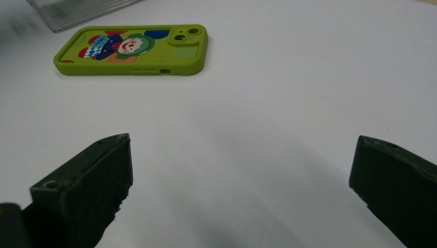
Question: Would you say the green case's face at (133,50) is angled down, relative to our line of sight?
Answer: no

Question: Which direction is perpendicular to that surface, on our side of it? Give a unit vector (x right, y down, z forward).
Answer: [-0.05, -0.62, -0.78]

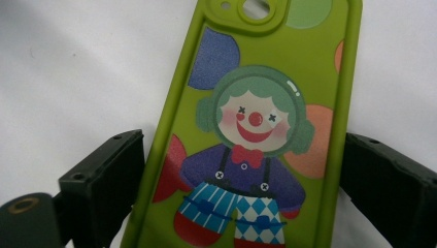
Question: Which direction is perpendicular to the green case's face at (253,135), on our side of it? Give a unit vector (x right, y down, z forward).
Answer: [-0.03, -0.22, -0.97]

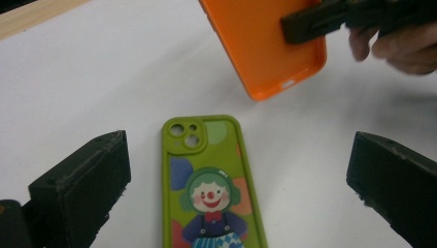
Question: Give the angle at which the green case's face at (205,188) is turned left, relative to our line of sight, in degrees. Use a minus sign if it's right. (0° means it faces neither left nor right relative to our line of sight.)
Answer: -3

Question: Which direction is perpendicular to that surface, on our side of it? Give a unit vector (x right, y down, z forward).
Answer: [0.10, -0.56, -0.82]

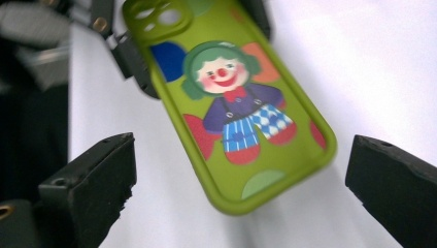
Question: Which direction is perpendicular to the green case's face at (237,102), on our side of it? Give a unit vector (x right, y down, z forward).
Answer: [0.03, -0.36, -0.93]

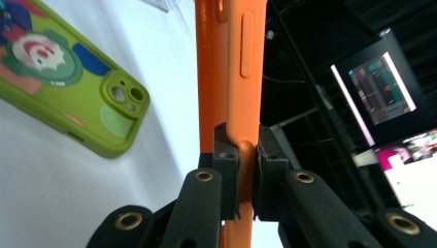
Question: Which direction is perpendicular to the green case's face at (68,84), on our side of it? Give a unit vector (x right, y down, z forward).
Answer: [0.79, -0.40, -0.47]

